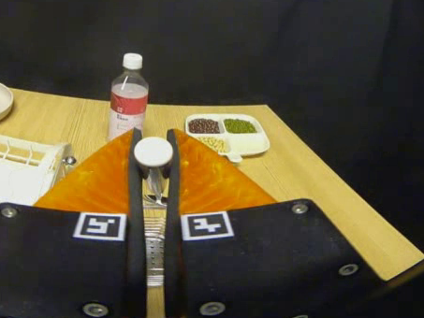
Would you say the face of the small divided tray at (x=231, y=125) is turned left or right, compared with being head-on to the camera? right
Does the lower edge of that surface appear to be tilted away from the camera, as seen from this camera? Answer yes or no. no
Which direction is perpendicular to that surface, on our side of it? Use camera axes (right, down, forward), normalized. [0.13, -0.74, -0.66]
